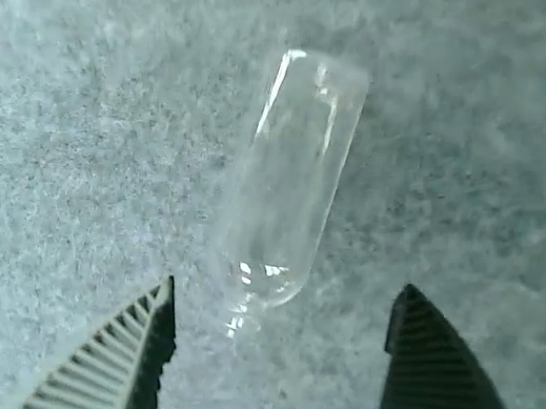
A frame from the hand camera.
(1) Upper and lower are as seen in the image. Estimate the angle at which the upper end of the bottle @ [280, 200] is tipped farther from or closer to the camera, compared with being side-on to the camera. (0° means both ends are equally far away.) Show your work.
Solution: Ends: upper [328, 55]; lower [234, 338]
Axis, lower to upper (right, down, forward): (0.31, -0.95, 0.01)
Result: farther by 1°
